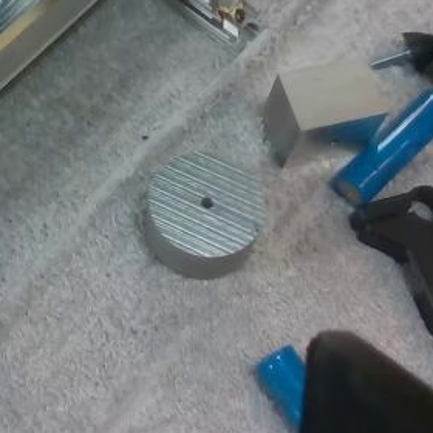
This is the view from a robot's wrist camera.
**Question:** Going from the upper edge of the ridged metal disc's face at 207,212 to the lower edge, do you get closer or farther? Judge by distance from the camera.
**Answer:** Closer.

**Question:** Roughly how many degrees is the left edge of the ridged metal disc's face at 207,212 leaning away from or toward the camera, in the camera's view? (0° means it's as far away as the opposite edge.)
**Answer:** Toward by 7°.

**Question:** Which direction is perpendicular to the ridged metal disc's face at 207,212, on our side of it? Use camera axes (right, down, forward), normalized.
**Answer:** (0.12, -0.39, -0.91)

